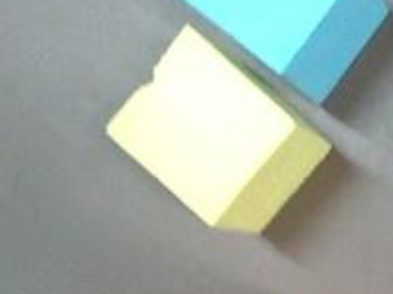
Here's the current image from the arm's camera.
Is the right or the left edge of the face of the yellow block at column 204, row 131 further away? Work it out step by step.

Normal (right, down, forward): (-0.40, -0.14, -0.91)
Result: Left.

